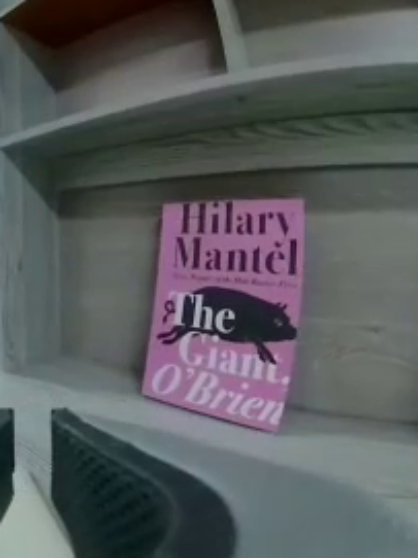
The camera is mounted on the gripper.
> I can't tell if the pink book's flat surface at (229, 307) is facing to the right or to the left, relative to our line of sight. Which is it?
to the left
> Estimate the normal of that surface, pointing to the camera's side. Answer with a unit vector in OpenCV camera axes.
[-0.24, -0.07, -0.97]
